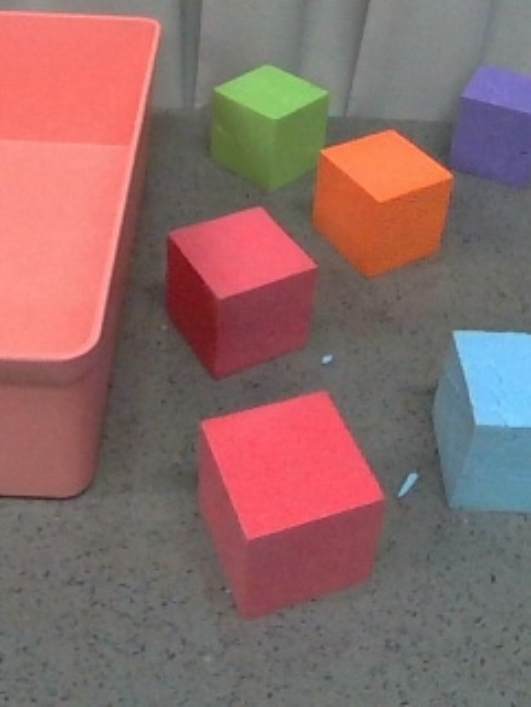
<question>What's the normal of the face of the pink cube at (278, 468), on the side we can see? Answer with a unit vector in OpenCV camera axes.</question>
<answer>x=0.06, y=-0.69, z=-0.72</answer>
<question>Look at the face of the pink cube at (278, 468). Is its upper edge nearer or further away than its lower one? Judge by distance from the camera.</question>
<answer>further away</answer>
